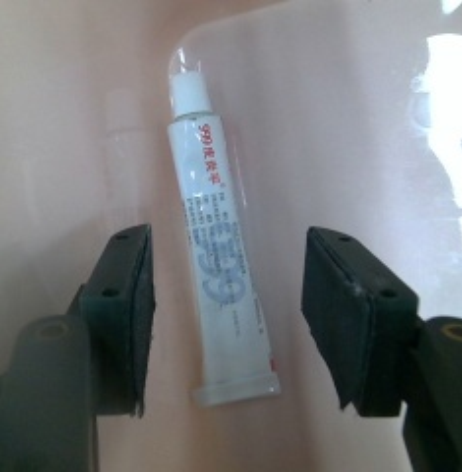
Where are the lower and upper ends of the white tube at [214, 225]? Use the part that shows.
[244, 400] and [184, 47]
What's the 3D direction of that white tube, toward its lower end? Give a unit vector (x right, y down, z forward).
x=0.17, y=0.98, z=0.07
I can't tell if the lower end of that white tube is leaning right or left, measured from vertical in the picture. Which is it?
Right
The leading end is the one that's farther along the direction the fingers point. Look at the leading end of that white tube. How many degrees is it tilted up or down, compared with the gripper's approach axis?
Up by 75 degrees
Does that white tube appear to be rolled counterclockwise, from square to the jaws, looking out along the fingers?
Yes
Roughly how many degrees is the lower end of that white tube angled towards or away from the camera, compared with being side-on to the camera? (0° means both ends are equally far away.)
Away from the camera by 3 degrees
